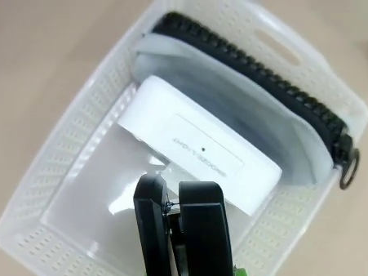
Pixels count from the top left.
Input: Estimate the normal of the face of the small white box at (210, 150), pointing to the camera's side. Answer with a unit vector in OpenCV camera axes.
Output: x=0.08, y=-0.04, z=-1.00
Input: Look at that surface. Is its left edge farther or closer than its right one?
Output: closer
